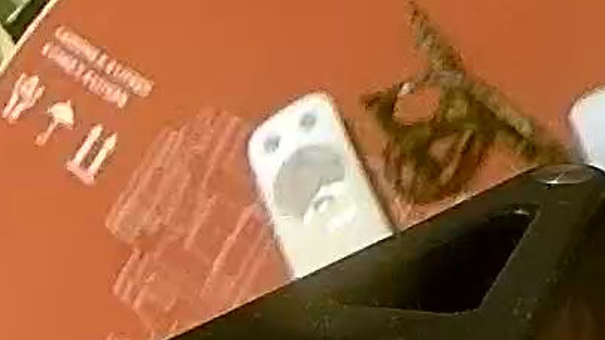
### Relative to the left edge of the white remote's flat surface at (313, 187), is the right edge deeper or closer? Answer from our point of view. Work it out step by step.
Normal (right, down, forward): x=-0.51, y=-0.51, z=-0.69
Result: closer

